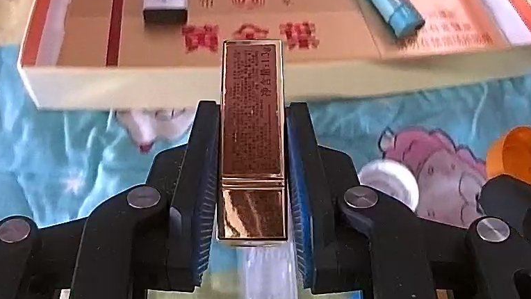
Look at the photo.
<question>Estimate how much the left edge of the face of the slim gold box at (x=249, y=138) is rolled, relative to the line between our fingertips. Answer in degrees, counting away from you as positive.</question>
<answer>-3</answer>
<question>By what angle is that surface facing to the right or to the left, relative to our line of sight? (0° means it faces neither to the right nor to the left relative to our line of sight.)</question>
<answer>To the right by 3°.</answer>
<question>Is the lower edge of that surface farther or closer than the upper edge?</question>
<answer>Closer.</answer>
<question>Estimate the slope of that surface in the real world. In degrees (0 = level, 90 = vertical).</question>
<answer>16°.</answer>
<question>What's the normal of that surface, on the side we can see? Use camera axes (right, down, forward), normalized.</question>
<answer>x=0.09, y=-0.20, z=-0.98</answer>
